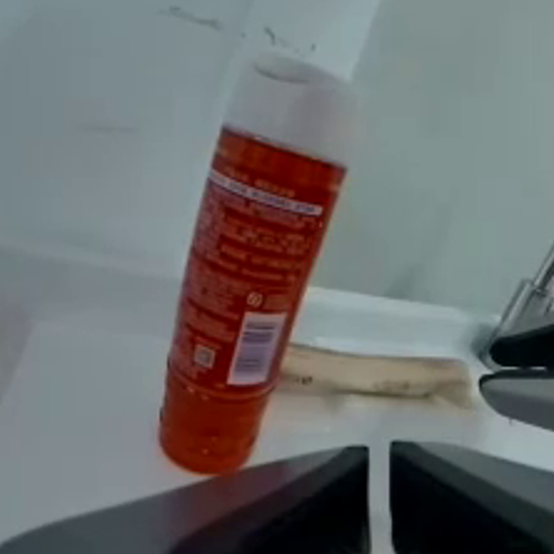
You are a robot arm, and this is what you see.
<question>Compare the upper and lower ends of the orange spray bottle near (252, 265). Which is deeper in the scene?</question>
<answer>the lower end</answer>
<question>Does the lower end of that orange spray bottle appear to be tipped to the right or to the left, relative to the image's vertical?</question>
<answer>to the left</answer>
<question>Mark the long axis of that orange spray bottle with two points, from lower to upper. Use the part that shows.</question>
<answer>(204, 475) and (315, 67)</answer>
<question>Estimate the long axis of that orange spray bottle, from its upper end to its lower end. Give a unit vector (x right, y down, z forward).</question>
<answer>[-0.26, 0.89, 0.37]</answer>
